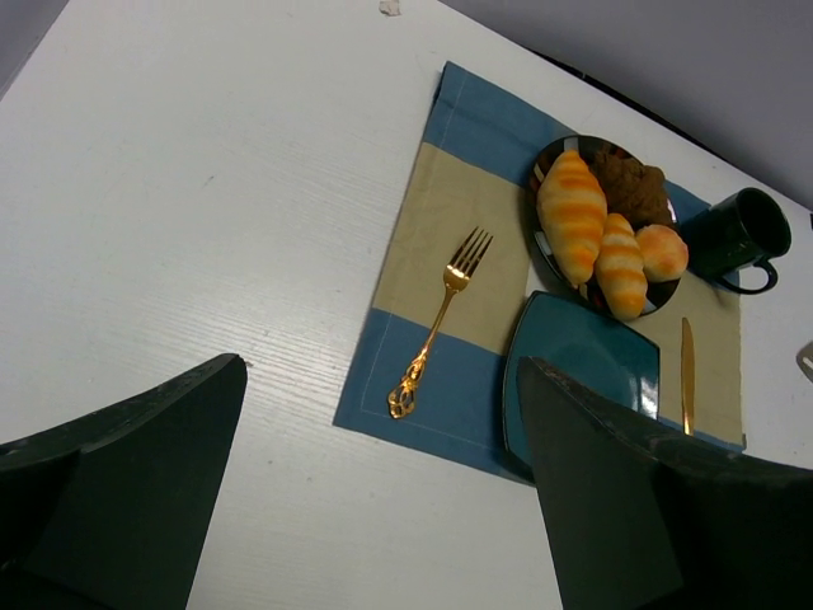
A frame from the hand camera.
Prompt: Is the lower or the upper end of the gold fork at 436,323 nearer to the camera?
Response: The lower end.

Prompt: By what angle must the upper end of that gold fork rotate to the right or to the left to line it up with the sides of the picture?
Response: Turn it 24° to the left.

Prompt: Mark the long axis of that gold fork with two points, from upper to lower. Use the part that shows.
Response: 479,228 and 393,417

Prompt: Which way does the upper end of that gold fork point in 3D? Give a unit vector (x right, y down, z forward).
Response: (0.40, -0.82, 0.40)

